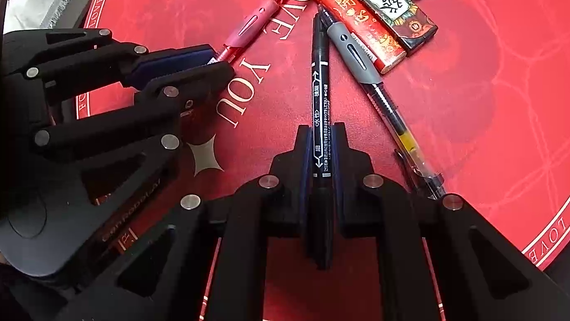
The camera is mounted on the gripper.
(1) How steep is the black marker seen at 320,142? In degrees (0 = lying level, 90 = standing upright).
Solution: 5 deg.
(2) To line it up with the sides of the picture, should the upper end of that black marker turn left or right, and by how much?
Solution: Turn it 1 deg right.
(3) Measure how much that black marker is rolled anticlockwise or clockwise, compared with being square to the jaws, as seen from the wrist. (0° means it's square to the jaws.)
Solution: 1 deg anticlockwise.
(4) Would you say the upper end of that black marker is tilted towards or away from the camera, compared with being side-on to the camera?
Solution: Away.
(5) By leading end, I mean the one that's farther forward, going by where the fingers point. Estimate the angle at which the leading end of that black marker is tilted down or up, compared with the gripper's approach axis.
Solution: 50 deg up.
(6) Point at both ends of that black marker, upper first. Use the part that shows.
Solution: 319,13 and 322,269
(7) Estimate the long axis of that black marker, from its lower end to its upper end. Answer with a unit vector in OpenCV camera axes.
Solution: x=0.02, y=-1.00, z=0.07
